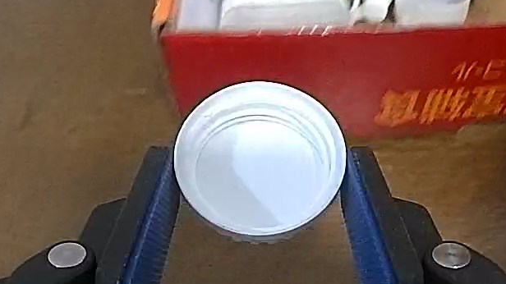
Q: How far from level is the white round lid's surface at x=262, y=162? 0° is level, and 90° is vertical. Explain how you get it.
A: Normal (right, down, forward): x=0.02, y=-0.49, z=-0.87
Up: x=-0.05, y=-0.64, z=-0.77
Result: 11 degrees
